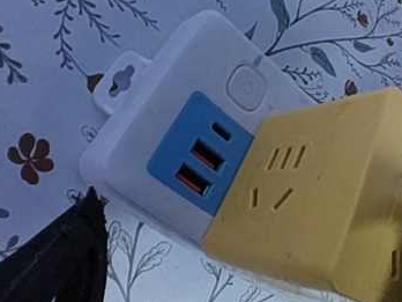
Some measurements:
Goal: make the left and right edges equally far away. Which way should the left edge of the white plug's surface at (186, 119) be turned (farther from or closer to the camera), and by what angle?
turn it farther from the camera by 26°
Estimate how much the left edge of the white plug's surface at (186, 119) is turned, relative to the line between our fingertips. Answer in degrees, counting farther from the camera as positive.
-36
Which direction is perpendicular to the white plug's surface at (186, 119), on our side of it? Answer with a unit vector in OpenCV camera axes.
[0.46, -0.05, -0.88]
